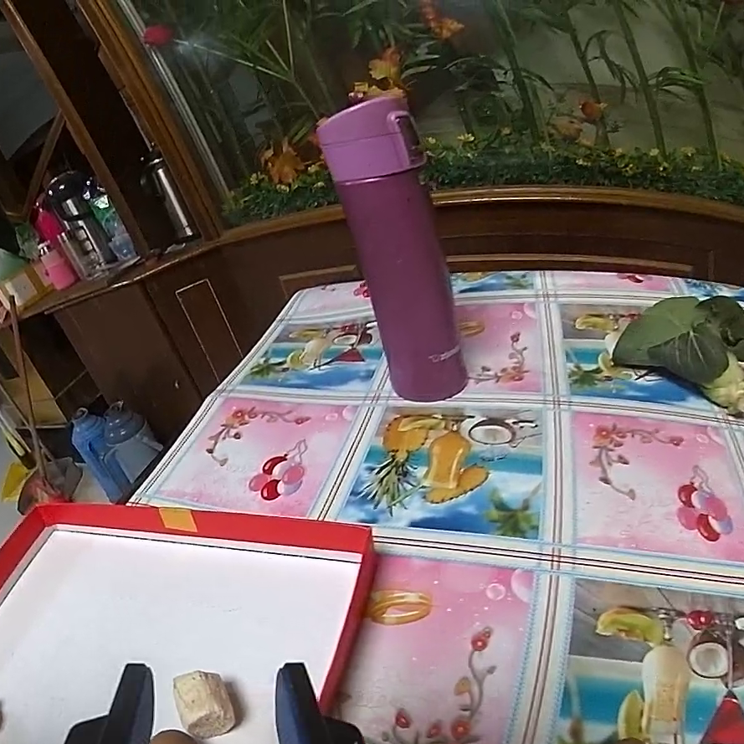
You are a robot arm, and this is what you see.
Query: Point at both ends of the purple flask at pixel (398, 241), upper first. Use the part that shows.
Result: (349, 86) and (429, 403)
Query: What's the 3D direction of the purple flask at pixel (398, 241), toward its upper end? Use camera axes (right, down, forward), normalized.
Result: [-0.18, -0.84, -0.51]
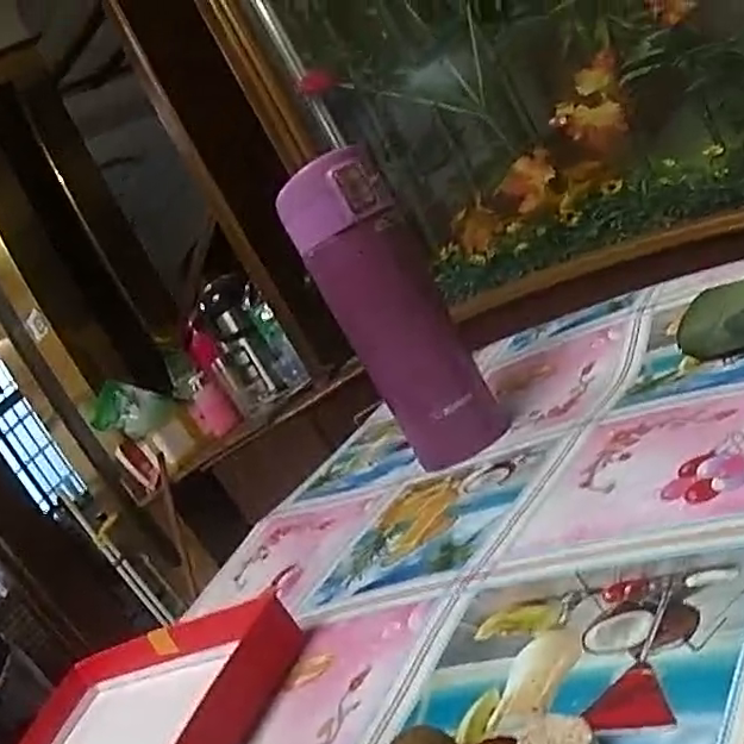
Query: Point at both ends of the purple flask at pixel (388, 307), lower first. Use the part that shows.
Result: (467, 457) and (313, 160)
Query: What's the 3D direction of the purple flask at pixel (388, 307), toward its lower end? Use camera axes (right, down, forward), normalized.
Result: [0.49, 0.86, 0.15]
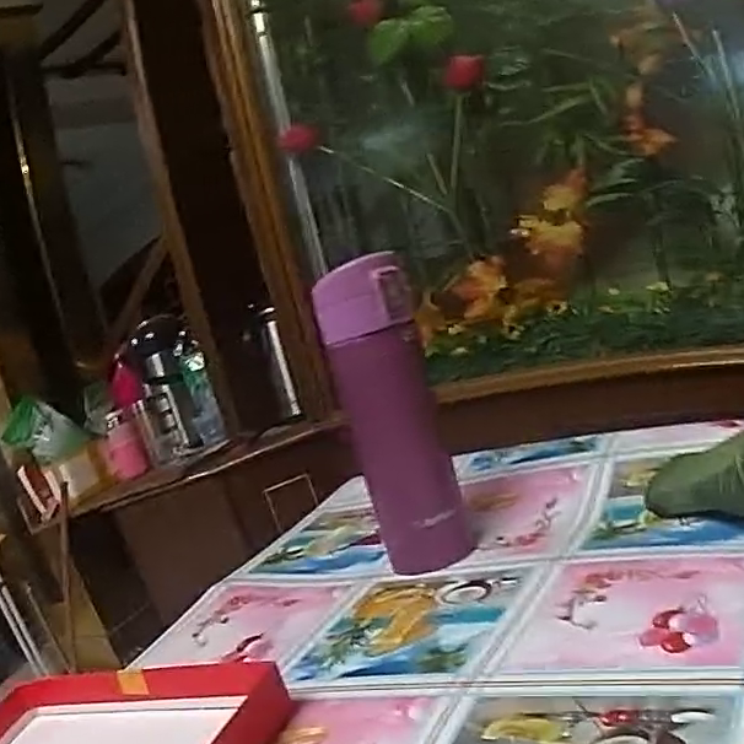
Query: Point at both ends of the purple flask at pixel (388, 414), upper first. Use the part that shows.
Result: (350, 260) and (431, 571)
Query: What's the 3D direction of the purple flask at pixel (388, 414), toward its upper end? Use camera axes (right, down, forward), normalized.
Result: [-0.26, -0.96, -0.12]
